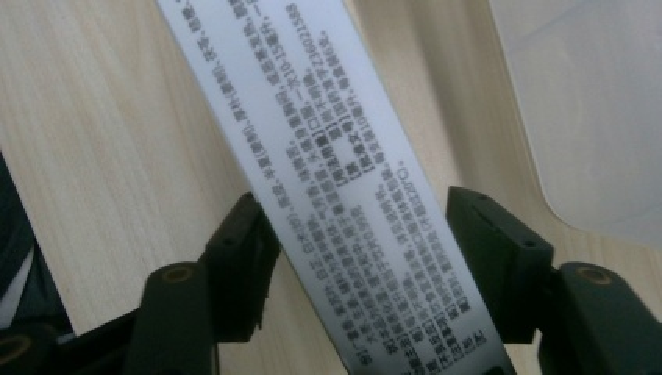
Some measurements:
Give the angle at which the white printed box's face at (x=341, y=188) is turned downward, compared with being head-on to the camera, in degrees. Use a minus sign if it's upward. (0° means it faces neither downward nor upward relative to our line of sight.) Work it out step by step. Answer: Normal (right, down, forward): (0.10, 0.05, -0.99)
Result: 3
